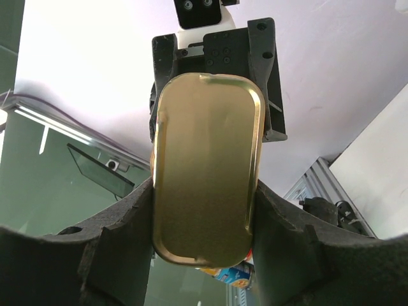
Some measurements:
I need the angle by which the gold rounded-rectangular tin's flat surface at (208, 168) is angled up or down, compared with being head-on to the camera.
7° down
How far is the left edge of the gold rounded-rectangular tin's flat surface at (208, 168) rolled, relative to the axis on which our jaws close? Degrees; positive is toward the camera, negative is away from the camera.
-3
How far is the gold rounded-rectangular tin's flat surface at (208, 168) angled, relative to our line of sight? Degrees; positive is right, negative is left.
-2
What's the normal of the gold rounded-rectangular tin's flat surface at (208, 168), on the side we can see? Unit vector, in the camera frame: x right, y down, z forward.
x=-0.05, y=0.05, z=-1.00
